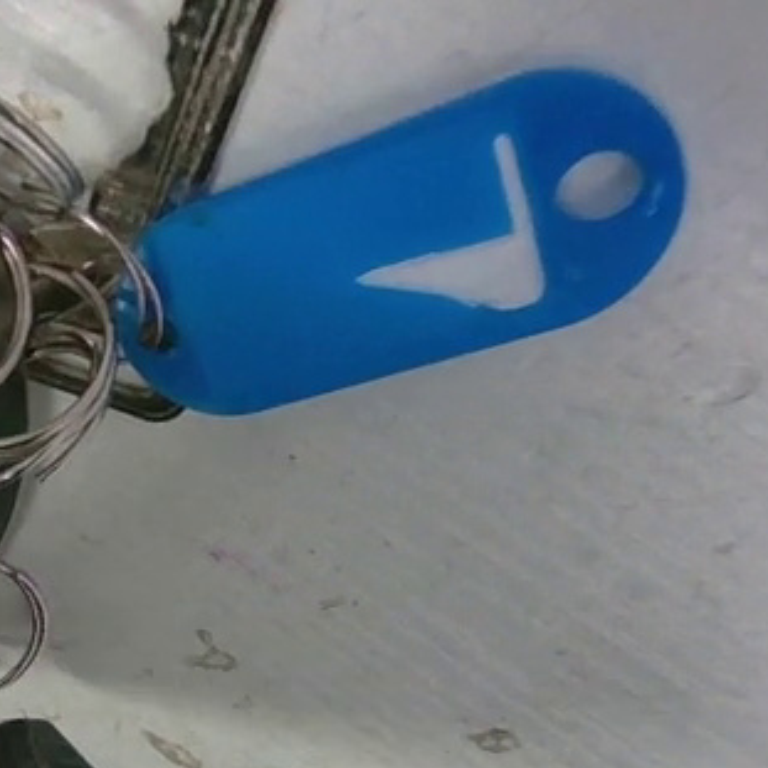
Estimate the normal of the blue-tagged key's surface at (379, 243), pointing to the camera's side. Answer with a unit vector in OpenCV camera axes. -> [-0.02, 0.49, -0.87]
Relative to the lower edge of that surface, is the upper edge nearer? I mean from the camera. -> Yes
